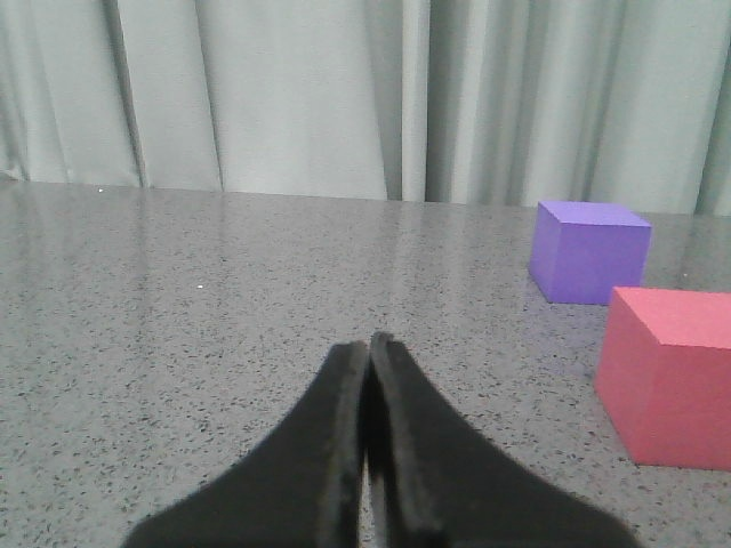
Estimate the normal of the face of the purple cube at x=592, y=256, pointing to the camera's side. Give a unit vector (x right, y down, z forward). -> x=-0.08, y=0.40, z=-0.91
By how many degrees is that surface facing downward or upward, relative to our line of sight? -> 22 degrees down.
